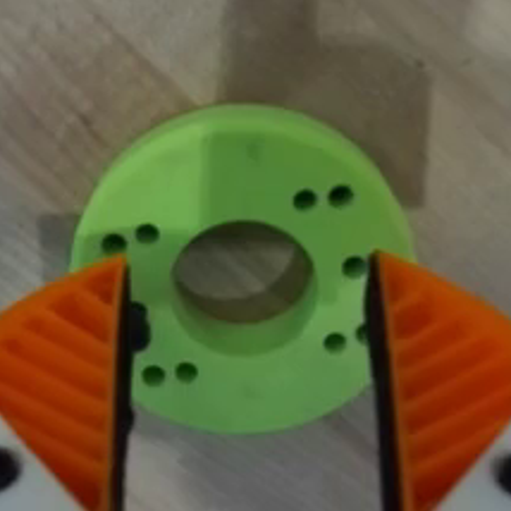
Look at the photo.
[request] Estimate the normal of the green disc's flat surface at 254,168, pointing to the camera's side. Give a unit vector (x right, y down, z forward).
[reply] [0.02, 0.40, -0.92]
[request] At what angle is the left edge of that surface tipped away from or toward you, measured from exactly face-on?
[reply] toward me by 1°
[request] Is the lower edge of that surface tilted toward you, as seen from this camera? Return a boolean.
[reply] false
